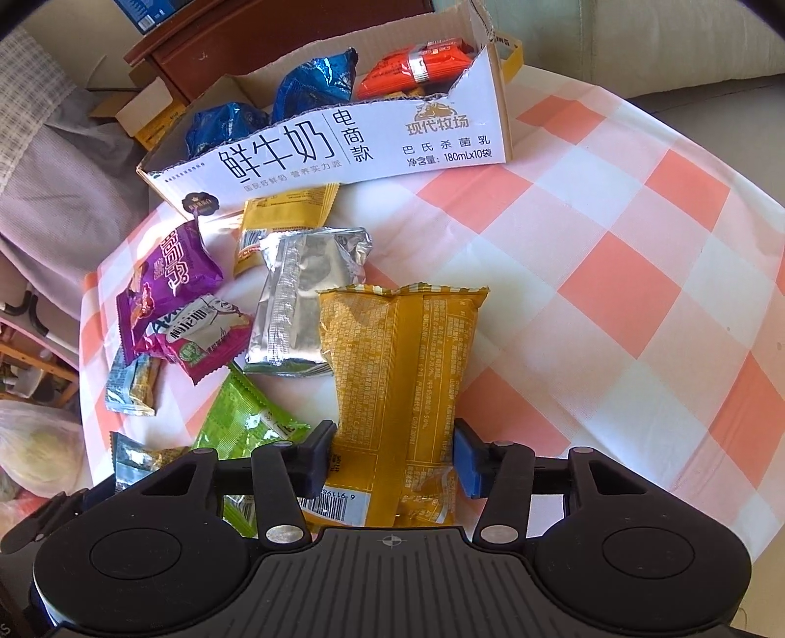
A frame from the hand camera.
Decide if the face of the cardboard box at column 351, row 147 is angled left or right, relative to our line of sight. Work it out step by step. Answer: Normal (right, down, forward): [-0.10, 0.90, -0.43]
Result: left
